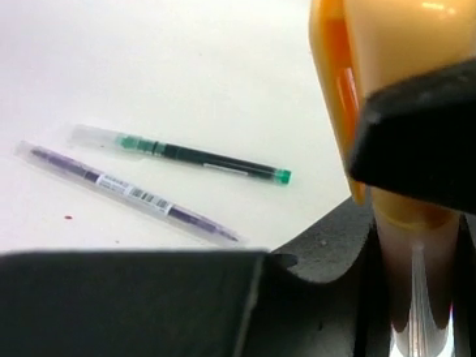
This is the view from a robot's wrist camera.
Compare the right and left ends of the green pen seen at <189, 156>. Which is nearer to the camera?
The right end
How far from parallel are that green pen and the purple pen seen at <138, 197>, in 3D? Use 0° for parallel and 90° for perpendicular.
12°
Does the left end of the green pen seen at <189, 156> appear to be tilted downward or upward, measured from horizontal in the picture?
Upward
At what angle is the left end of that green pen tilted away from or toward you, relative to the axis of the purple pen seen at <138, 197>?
4° toward me
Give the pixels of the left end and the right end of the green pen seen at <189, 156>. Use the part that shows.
<73, 130> and <289, 178>
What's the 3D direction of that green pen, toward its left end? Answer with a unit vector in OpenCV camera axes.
[-0.96, -0.24, 0.12]
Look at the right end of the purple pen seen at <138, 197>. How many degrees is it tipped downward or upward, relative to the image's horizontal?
23° downward
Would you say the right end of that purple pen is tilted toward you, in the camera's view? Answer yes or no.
Yes
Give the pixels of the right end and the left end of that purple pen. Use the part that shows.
<240, 241> and <20, 147>
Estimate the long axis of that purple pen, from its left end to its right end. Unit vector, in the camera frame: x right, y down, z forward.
[0.89, 0.42, -0.18]
